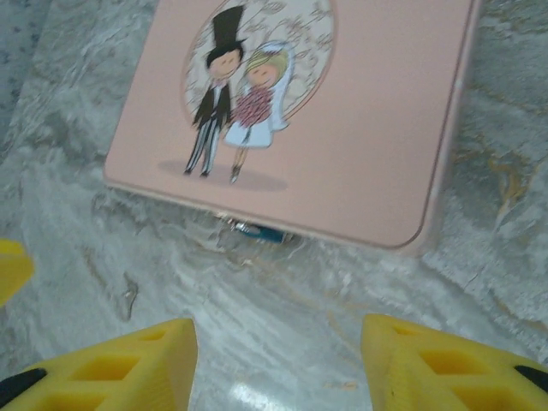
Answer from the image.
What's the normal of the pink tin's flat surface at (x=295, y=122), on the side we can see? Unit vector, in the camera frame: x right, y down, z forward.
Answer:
(-0.48, -0.20, -0.85)
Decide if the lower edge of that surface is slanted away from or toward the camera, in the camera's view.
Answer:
toward
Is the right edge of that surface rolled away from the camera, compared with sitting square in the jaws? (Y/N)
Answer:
N
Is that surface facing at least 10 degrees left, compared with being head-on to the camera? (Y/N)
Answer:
Y
